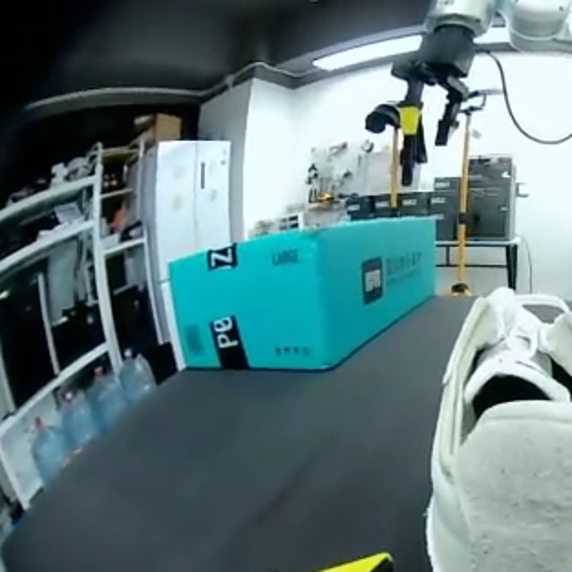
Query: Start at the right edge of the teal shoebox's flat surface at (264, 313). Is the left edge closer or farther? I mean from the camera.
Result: farther
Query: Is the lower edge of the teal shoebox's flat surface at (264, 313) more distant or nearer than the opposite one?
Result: more distant
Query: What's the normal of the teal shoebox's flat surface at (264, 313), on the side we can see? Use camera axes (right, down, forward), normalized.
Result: (-0.60, 0.22, -0.77)
